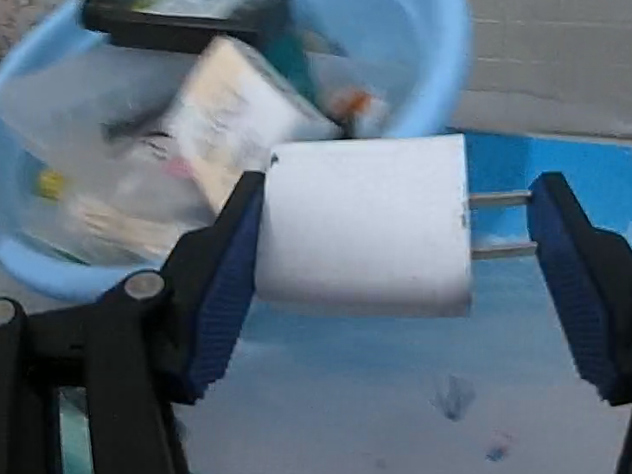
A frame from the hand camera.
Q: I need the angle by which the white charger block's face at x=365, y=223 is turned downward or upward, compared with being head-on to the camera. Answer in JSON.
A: {"direction": "up", "degrees": 20}
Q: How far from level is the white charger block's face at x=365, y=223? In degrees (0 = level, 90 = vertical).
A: 15 degrees
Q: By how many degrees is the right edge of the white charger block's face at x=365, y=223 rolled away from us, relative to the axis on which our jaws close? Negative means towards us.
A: -4
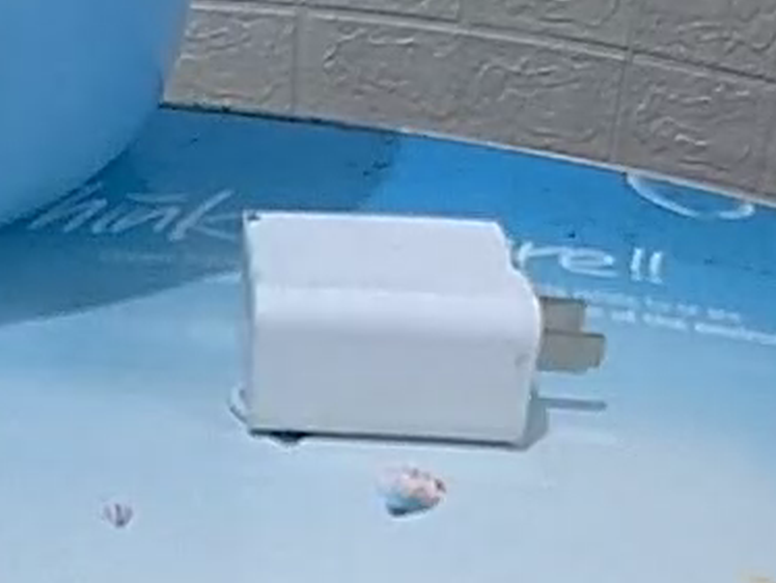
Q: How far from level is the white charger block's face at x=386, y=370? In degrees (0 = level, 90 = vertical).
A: 87 degrees
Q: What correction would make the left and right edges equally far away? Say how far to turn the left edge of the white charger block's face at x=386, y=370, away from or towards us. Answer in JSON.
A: {"turn": "away", "degrees": 7}
